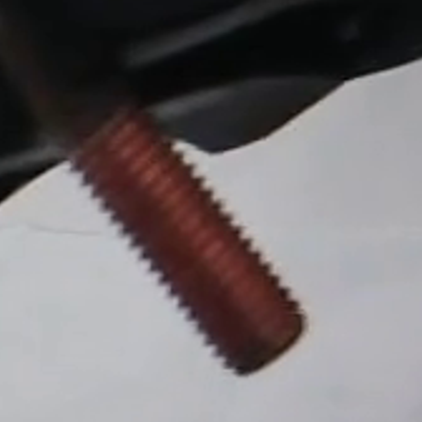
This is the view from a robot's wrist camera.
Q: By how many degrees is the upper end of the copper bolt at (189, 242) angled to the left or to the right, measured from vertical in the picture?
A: left by 39 degrees
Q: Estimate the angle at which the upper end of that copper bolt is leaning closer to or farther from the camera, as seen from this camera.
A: closer by 12 degrees
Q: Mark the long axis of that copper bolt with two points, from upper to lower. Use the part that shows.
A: (97, 128) and (280, 354)
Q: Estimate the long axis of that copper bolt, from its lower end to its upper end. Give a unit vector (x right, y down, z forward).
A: [-0.62, -0.76, -0.20]
